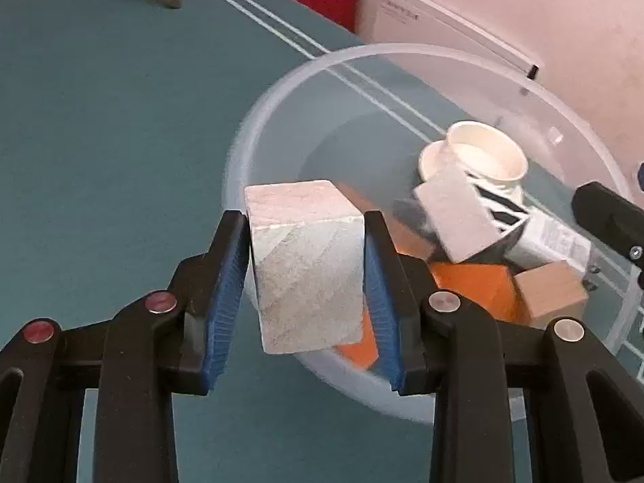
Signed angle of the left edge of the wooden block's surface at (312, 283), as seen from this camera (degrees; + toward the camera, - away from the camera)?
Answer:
9
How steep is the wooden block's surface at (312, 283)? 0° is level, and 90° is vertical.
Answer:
50 deg
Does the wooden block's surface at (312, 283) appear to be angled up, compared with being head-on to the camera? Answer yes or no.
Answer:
no
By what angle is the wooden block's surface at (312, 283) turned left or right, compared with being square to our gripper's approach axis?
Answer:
right by 6 deg
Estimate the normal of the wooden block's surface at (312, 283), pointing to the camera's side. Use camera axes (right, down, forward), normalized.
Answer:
[0.16, 0.36, -0.92]
